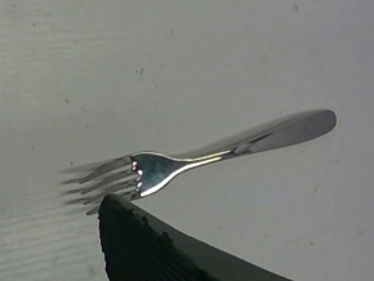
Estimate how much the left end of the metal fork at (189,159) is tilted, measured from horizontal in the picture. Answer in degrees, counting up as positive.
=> -16
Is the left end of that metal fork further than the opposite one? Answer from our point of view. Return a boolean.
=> false
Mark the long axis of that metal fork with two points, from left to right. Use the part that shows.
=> (66,194) and (337,118)
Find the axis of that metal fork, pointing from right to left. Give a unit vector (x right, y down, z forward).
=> [-0.79, 0.23, -0.56]
